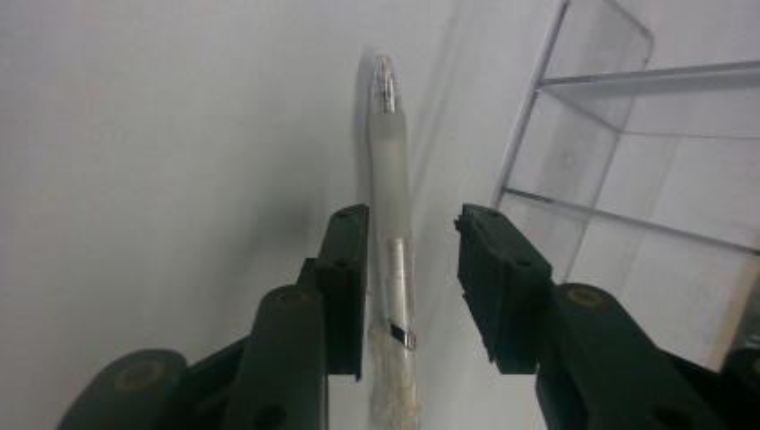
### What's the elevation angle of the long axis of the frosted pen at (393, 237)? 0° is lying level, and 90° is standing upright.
0 degrees.

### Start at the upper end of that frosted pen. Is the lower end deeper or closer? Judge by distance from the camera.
Deeper.

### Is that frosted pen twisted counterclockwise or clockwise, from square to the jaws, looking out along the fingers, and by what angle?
CCW by 3 degrees.

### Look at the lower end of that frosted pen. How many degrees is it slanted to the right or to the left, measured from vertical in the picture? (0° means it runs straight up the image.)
Right by 2 degrees.

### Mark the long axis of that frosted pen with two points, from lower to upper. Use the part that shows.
(400, 429) and (385, 56)

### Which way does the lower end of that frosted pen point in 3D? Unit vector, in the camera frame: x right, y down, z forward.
x=0.05, y=0.96, z=0.28

